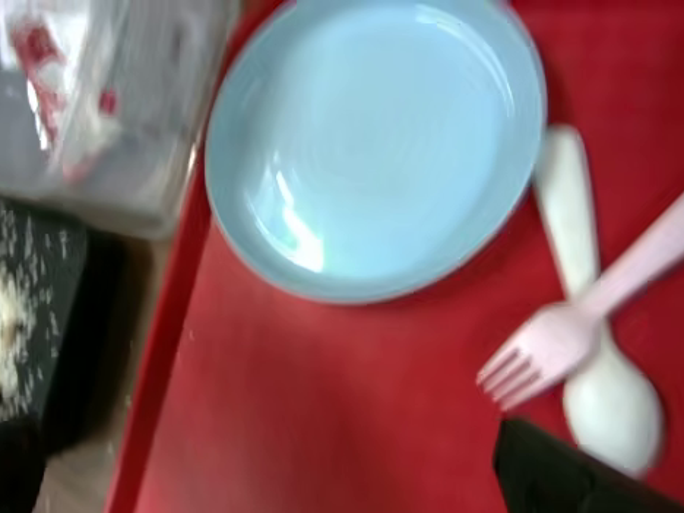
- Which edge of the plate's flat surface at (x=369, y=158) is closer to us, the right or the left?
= right
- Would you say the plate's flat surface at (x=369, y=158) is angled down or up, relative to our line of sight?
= up
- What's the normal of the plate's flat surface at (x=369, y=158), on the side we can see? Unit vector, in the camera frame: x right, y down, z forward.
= x=-0.30, y=-0.13, z=-0.95
